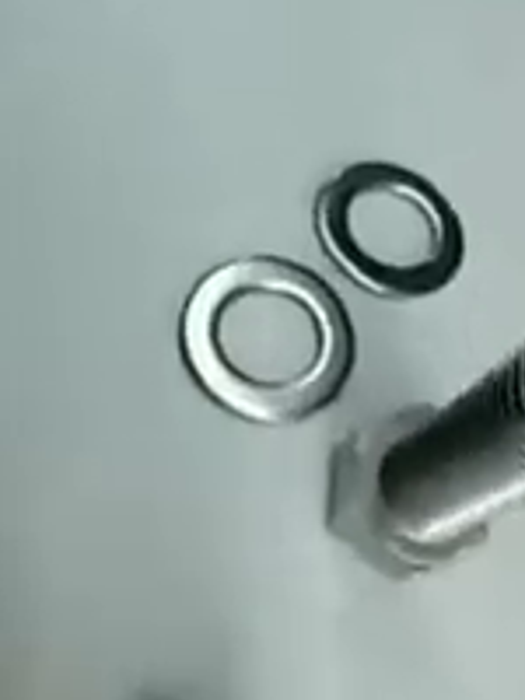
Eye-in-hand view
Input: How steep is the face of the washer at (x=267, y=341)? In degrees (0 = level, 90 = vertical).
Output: 0 degrees
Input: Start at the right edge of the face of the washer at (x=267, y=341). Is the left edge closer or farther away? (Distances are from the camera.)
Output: closer
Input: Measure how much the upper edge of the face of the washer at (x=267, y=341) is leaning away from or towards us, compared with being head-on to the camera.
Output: away by 24 degrees
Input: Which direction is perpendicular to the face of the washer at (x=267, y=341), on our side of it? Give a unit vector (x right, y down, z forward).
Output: (0.18, -0.39, -0.90)
